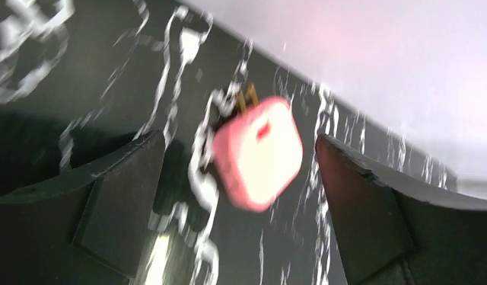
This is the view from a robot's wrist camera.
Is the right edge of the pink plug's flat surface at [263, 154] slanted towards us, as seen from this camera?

no

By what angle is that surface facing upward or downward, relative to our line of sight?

3 deg upward

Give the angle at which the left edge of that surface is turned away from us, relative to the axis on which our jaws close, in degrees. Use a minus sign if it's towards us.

-42

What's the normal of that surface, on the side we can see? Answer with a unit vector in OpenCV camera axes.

[0.67, -0.06, -0.74]

